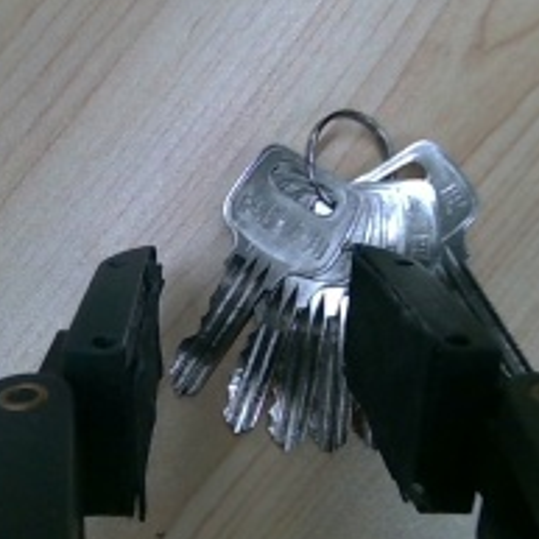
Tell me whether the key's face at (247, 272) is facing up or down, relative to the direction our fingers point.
Up.
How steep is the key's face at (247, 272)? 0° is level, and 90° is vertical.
3 degrees.
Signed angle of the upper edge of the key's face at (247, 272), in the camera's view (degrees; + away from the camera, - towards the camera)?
1
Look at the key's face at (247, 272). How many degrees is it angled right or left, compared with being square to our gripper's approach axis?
7 degrees left.
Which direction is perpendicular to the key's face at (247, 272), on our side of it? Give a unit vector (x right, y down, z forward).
[0.02, -0.02, -1.00]
